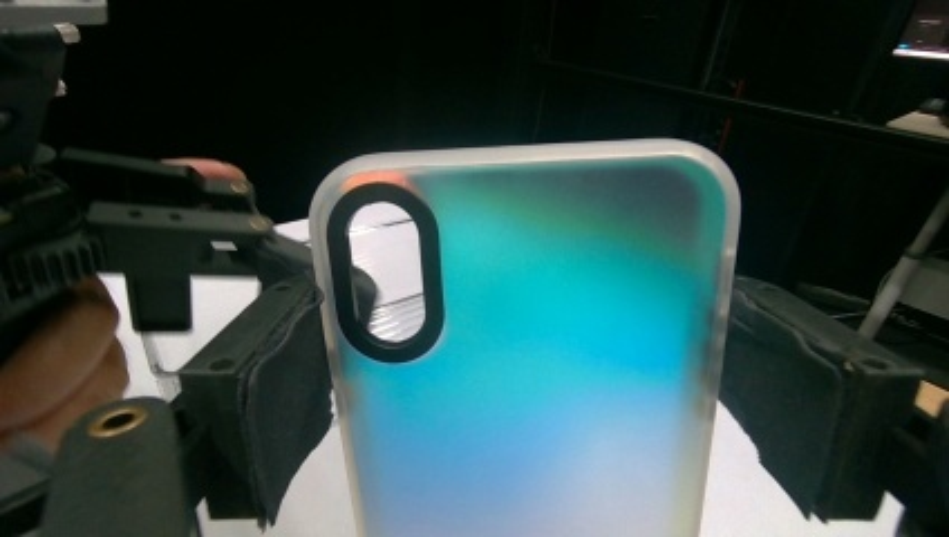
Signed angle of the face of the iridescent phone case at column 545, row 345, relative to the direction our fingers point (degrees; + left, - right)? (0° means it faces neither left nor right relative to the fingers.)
2
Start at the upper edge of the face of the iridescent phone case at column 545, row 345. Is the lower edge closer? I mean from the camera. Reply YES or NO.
NO
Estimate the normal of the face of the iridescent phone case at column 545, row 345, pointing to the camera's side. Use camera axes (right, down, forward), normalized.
[-0.02, 0.30, -0.95]
